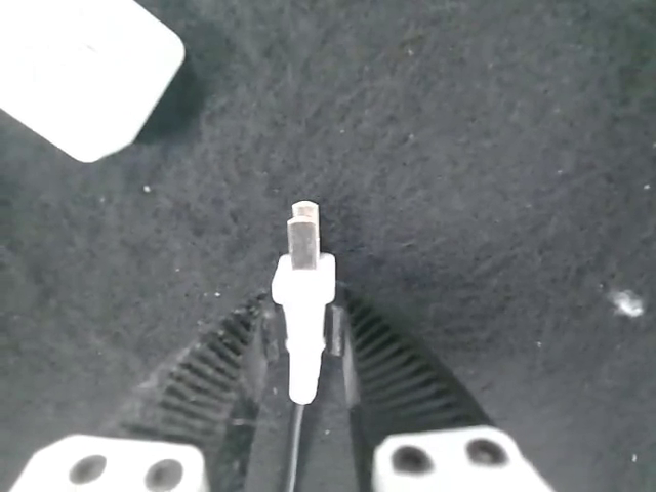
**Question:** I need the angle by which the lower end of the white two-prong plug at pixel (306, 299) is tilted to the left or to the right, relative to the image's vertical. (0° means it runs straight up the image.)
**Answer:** Left by 1°

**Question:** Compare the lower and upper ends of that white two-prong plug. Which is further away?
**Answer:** Lower

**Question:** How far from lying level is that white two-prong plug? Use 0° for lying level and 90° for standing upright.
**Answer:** 3°

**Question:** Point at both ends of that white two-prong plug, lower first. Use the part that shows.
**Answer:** (304, 404) and (308, 201)

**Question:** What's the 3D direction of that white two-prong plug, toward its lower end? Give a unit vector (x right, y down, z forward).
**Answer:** [-0.03, 0.89, 0.45]

